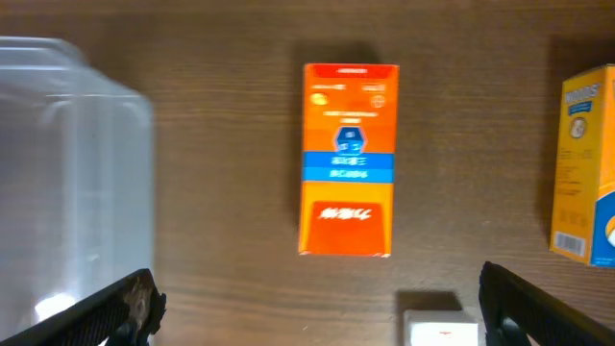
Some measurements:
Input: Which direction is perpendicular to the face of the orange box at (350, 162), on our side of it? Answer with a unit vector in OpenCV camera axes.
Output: (-0.06, 0.01, -1.00)
